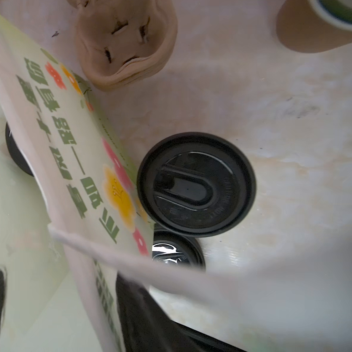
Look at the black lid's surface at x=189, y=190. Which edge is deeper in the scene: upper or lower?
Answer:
Lower
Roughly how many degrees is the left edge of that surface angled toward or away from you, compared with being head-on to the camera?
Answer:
7° toward
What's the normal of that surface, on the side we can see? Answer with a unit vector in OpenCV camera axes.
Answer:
(0.08, 0.19, -0.98)
